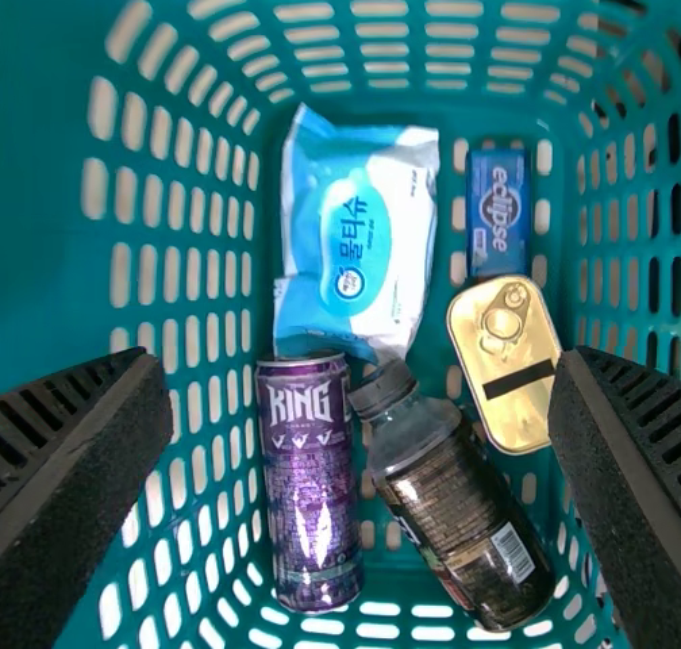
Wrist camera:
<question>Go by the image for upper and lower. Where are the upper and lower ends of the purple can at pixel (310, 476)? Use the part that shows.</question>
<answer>(302, 355) and (319, 612)</answer>
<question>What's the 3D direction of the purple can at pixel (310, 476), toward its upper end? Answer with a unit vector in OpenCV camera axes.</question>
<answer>x=-0.05, y=-0.99, z=-0.09</answer>
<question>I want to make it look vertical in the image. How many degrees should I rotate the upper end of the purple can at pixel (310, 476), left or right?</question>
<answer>Turn it right by 4 deg.</answer>
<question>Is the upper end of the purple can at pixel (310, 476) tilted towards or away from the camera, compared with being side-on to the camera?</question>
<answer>Towards.</answer>
